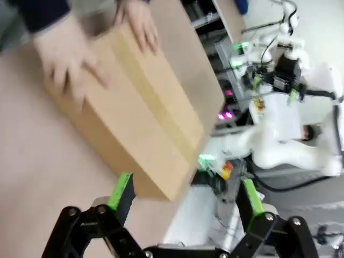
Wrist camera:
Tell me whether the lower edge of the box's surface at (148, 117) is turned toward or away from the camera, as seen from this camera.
Toward the camera
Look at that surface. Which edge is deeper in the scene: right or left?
The right edge
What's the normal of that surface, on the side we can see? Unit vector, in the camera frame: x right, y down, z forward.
x=0.78, y=-0.15, z=-0.61
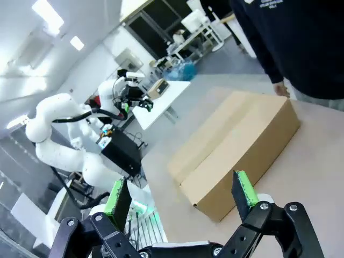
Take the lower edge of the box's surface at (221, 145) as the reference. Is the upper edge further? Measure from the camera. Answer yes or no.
Yes
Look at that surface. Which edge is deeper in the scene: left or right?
The left edge
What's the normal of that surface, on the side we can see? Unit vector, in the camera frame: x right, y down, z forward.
x=-0.67, y=-0.66, z=-0.36
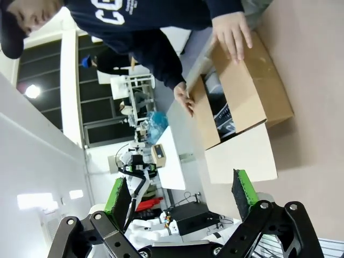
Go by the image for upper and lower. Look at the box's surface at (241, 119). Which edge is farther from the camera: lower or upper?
The lower edge
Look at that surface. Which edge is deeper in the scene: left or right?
The left edge
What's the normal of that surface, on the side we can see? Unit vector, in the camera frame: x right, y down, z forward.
x=-0.95, y=0.13, z=-0.30
